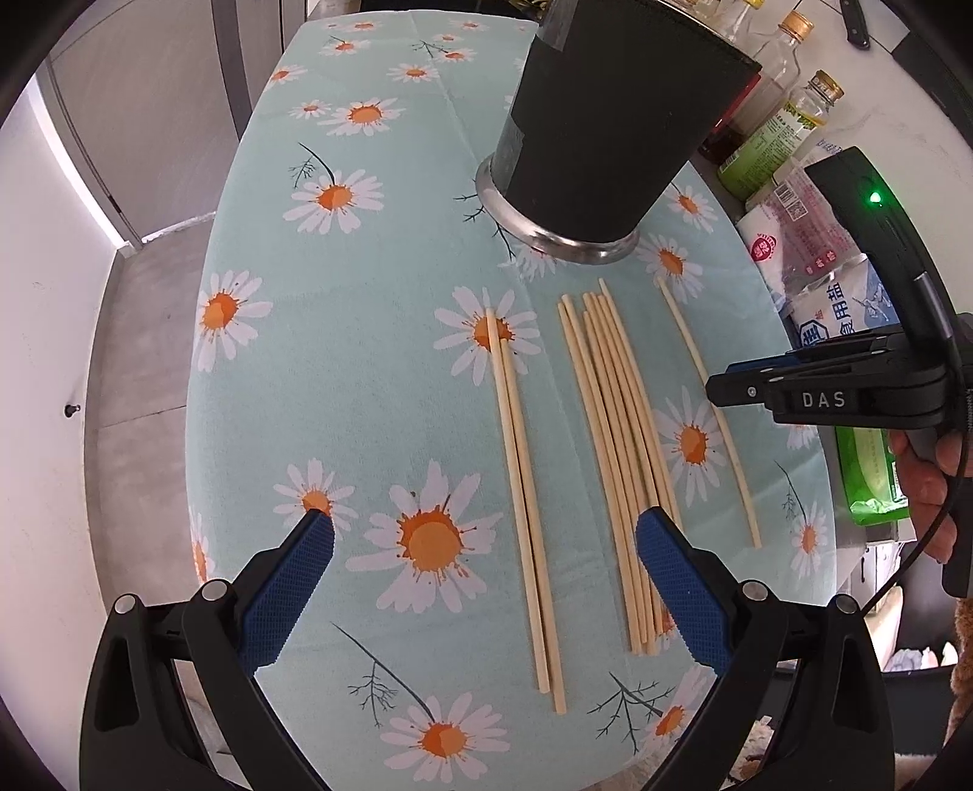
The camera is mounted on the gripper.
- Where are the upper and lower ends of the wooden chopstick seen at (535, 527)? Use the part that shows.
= (503, 338) and (561, 714)
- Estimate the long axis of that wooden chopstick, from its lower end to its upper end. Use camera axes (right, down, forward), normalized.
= x=-0.14, y=-0.95, z=0.27
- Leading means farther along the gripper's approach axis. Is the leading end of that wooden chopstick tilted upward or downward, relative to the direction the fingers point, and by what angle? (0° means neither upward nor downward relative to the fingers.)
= up by 61°
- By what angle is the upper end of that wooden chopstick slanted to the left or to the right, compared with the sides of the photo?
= left by 9°
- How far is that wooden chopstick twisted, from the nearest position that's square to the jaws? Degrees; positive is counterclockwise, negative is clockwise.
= 10
